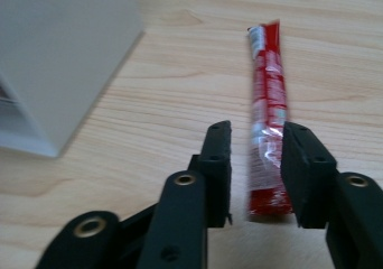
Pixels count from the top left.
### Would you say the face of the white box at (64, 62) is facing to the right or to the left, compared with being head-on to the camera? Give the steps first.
Normal (right, down, forward): (0.94, 0.16, -0.30)
Result: Right

